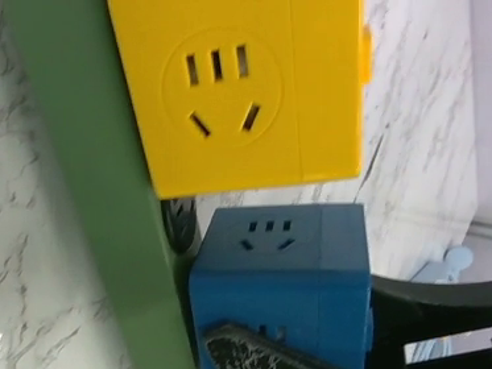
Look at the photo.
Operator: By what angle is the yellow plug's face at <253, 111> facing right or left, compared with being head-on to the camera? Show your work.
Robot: Normal (right, down, forward): x=-0.11, y=0.48, z=-0.87
Result: 6° left.
